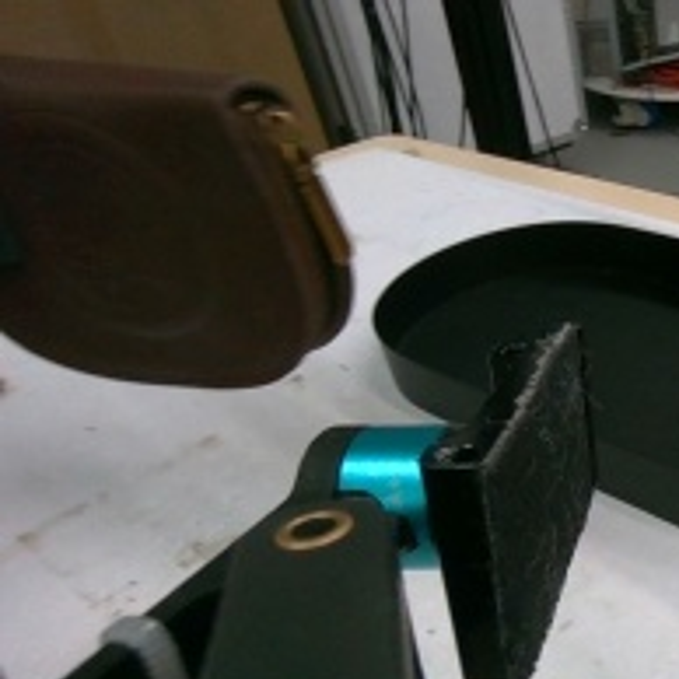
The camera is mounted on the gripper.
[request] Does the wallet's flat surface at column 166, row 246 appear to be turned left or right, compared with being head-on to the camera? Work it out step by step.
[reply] Normal (right, down, forward): x=-0.47, y=0.51, z=-0.72
Result: Left
